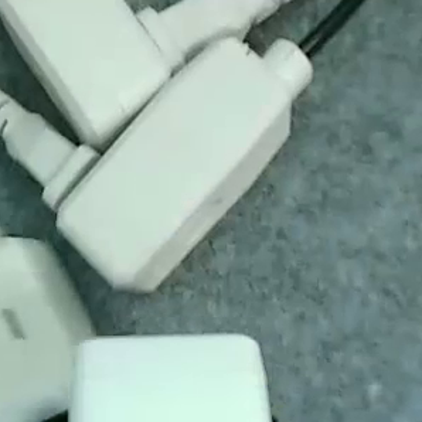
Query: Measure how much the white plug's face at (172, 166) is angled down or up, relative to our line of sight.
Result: up by 14 degrees
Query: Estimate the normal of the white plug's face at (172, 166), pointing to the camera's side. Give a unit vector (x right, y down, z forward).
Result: [-0.01, -0.19, -0.98]
